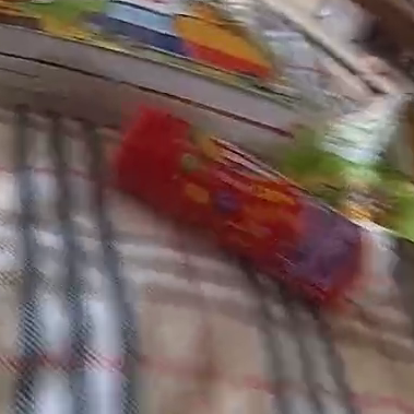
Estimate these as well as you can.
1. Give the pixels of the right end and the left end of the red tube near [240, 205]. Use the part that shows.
[355, 280] and [120, 137]
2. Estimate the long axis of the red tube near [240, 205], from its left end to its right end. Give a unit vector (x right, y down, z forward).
[0.88, 0.48, 0.01]
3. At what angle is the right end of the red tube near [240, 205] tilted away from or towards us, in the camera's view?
3° away from us
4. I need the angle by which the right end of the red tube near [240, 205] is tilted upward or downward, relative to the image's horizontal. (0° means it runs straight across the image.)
31° downward
